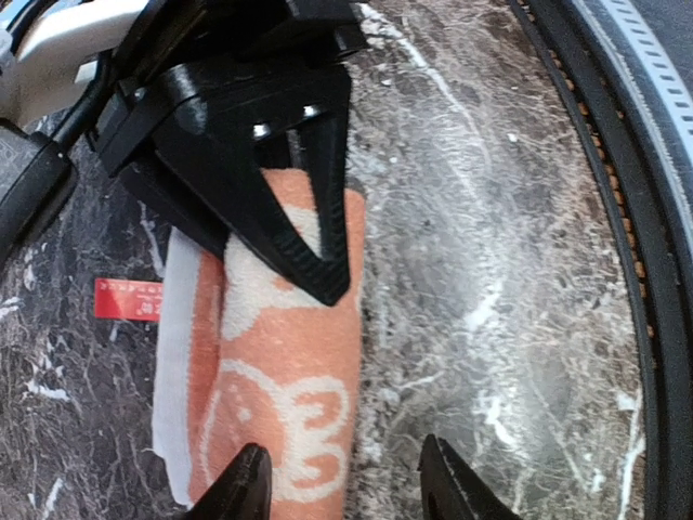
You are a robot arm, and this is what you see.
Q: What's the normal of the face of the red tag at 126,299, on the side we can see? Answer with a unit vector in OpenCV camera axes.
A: [-0.06, -0.19, -0.98]
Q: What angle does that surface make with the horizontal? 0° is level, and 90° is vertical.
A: 1 degree
